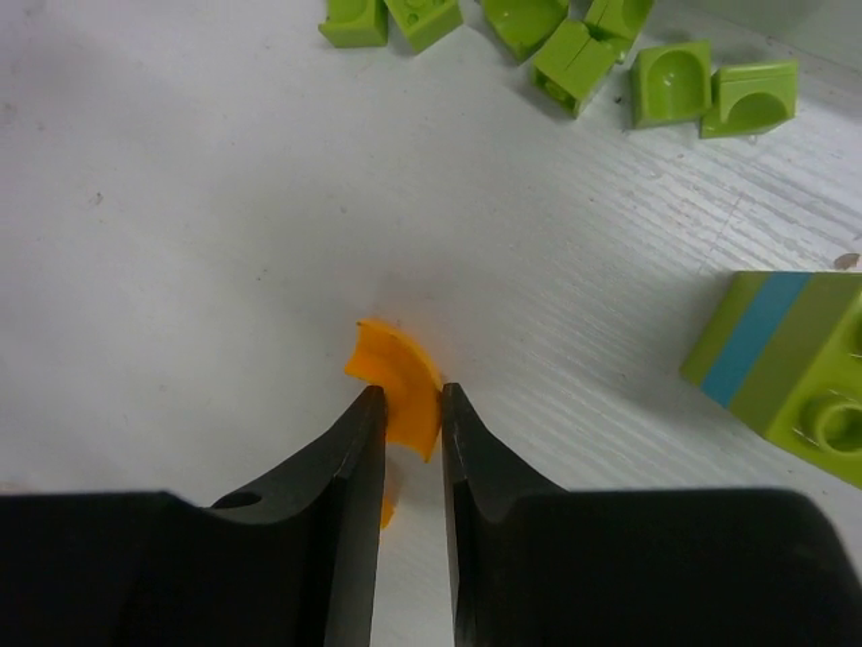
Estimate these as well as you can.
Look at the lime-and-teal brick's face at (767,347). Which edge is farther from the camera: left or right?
Left
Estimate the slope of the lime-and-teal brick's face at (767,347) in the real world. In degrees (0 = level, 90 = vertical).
90°
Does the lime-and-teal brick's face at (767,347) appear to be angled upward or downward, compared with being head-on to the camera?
Up
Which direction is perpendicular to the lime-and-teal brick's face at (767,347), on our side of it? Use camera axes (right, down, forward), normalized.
x=-0.88, y=-0.45, z=0.13
